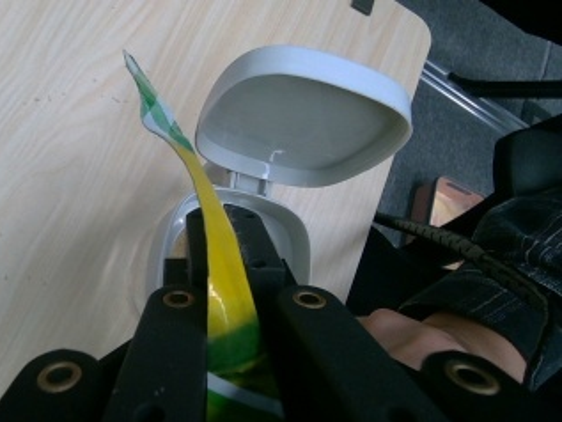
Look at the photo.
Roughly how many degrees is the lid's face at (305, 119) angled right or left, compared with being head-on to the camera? Left by 6°
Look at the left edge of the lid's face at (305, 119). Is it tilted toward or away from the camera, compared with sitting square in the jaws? Away from the camera
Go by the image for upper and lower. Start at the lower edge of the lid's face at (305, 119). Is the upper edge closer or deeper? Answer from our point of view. Closer
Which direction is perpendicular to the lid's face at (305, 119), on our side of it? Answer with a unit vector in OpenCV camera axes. x=-0.11, y=0.94, z=-0.31
